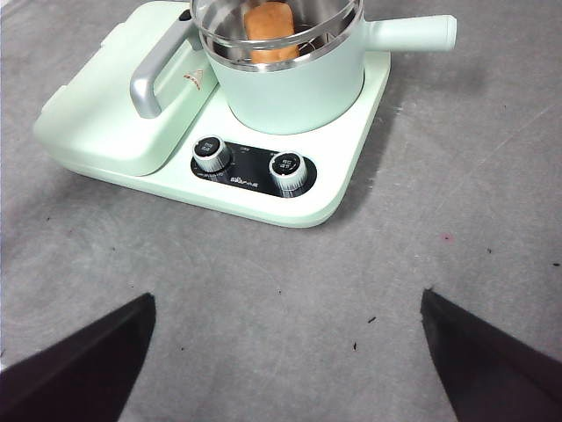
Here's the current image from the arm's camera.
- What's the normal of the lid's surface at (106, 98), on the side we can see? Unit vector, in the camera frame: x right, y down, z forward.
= x=-0.20, y=-0.52, z=-0.83
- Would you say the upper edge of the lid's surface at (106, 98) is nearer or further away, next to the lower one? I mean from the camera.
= Further away
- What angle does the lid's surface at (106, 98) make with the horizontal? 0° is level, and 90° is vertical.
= 1°
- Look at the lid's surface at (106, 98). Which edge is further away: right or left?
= Left
